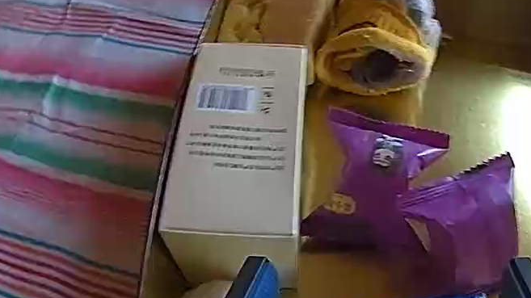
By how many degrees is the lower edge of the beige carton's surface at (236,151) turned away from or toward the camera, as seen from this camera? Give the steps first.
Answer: Normal (right, down, forward): [-0.03, -0.59, -0.81]
Result: Toward by 36 degrees.
